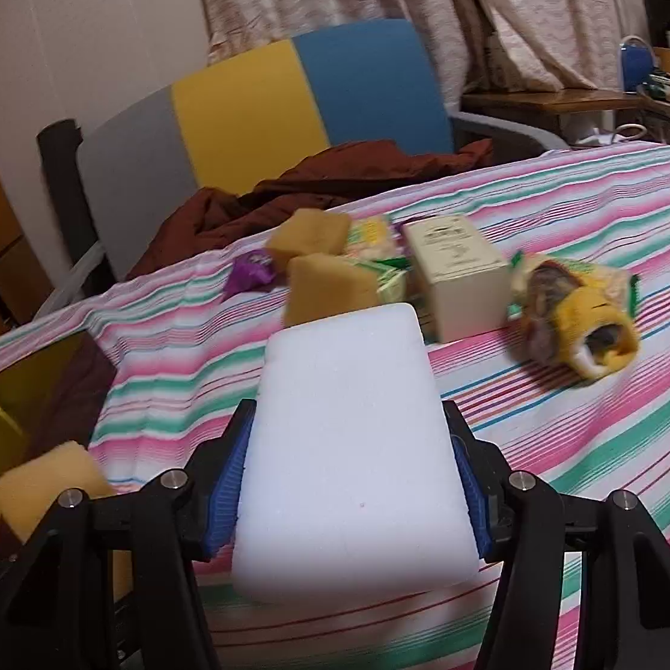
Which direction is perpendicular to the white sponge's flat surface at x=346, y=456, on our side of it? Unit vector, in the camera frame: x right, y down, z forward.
[-0.20, -0.76, -0.62]

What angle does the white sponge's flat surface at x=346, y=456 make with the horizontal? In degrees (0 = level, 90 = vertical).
4 deg

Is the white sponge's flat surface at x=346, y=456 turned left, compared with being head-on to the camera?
yes

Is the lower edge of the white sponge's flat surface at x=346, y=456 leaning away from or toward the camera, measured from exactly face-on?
toward

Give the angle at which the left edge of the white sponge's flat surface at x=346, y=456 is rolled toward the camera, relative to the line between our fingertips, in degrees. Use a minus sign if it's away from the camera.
-11

